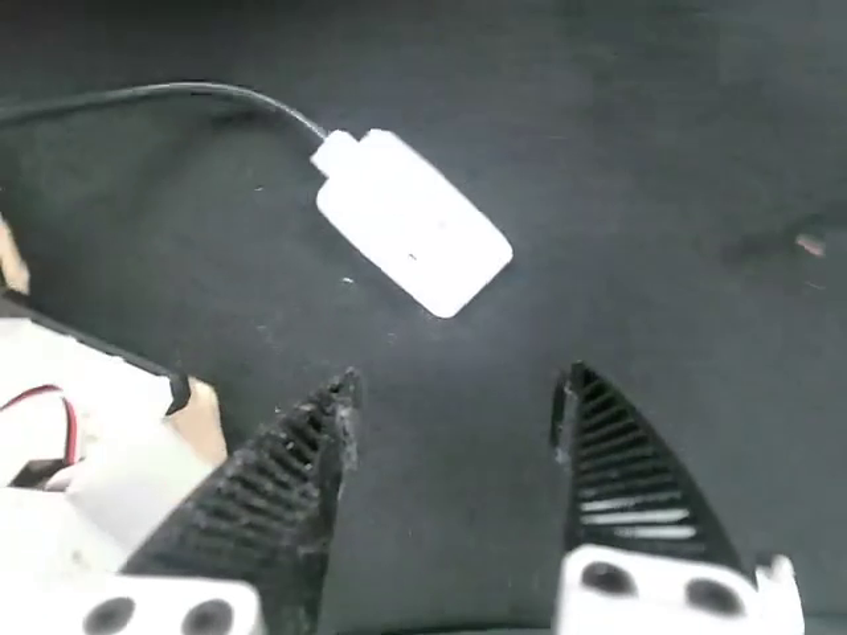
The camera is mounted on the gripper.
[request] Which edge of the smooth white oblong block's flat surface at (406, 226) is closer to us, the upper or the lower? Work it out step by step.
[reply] Normal (right, down, forward): [0.05, 0.42, -0.91]
Result: upper
